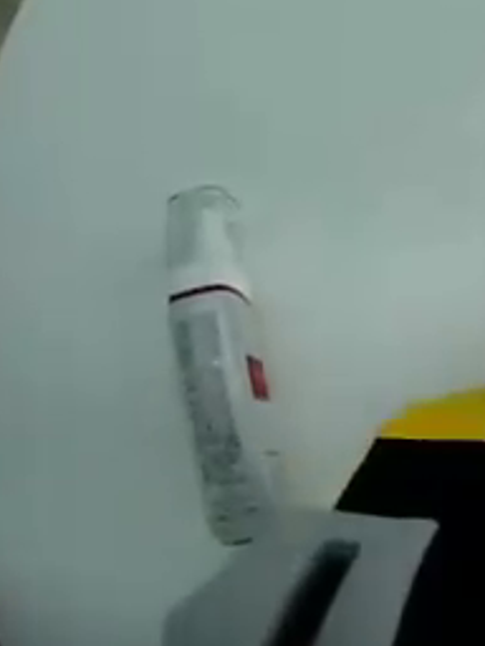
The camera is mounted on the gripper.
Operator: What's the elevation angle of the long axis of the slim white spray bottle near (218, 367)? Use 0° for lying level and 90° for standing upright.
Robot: 1°
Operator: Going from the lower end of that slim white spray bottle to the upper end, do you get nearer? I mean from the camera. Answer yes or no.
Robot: no
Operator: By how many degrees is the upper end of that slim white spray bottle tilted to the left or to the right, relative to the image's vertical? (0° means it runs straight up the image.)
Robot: 9° left
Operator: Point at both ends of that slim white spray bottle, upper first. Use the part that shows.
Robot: (204, 187) and (262, 541)
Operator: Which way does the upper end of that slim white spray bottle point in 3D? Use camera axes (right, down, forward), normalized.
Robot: (-0.10, -0.94, 0.31)
